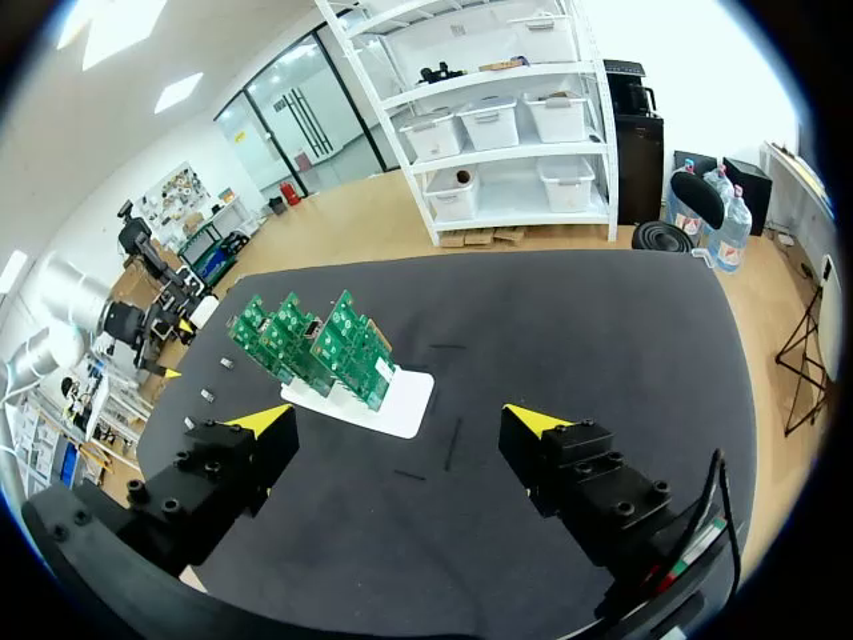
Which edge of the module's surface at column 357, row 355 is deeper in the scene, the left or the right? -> right
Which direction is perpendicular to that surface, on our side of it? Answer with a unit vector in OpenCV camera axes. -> x=0.90, y=0.06, z=-0.43
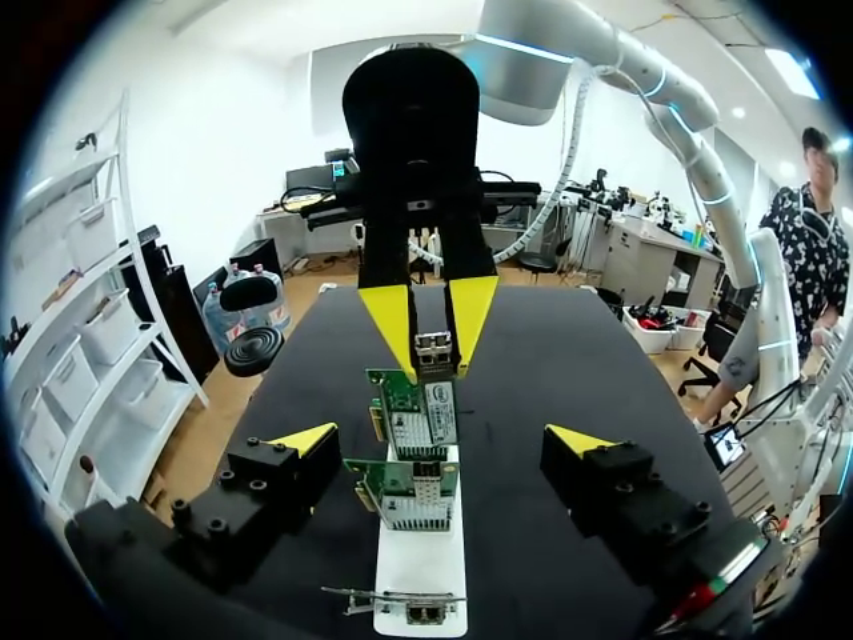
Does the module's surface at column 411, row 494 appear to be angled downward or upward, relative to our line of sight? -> down
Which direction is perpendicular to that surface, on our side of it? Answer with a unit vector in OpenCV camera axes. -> x=-0.02, y=0.49, z=-0.87
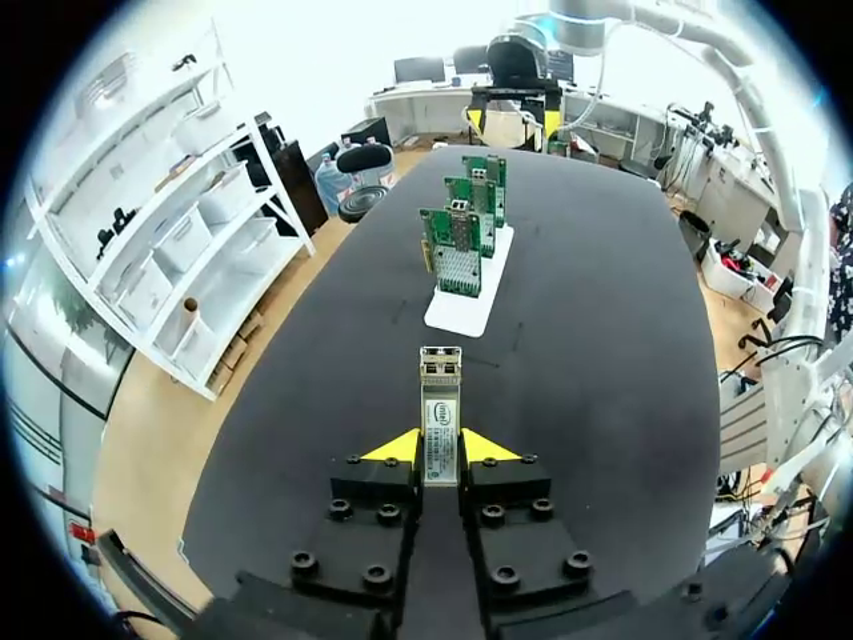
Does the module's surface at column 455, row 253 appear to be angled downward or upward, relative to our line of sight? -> down
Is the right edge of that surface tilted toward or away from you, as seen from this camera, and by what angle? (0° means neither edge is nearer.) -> 18° toward
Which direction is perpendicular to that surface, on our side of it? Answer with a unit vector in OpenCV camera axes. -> x=-0.32, y=0.74, z=-0.59
